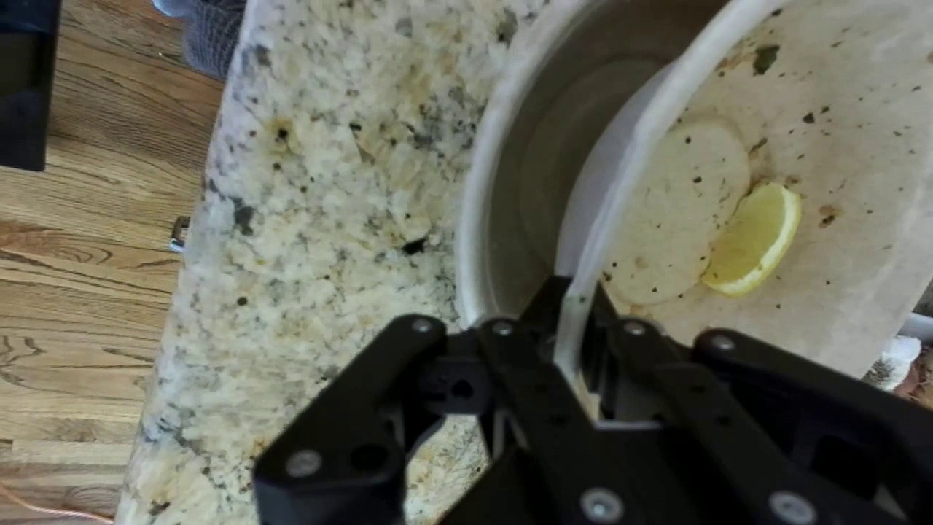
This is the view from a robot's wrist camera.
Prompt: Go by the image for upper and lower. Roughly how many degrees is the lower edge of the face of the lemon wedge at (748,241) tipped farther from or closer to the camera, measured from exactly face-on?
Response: Closer by 6 degrees.

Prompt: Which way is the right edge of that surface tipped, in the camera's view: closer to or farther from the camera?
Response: Closer.

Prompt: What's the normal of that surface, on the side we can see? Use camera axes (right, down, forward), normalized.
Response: x=-0.64, y=-0.06, z=-0.76

